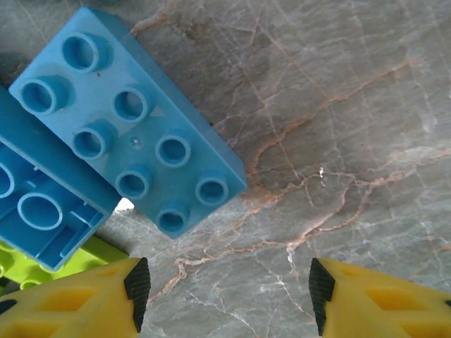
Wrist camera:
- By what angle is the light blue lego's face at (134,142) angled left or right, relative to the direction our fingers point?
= right by 2 deg
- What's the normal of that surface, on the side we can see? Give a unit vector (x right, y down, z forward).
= x=0.02, y=0.38, z=-0.92
